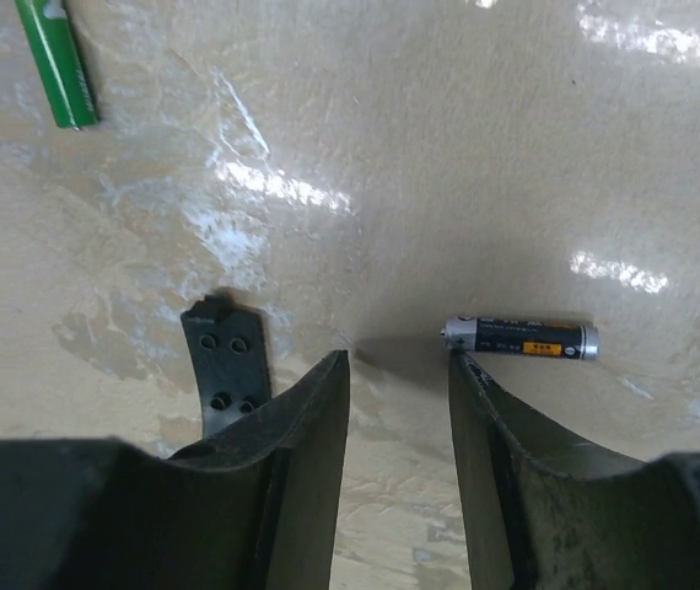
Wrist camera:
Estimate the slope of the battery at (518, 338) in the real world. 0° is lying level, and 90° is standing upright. 3°
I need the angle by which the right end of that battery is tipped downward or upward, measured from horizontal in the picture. Down by 5°
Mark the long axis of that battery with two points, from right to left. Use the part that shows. (599, 345) and (442, 332)
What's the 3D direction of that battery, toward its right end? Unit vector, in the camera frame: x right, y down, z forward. [0.93, 0.06, -0.35]
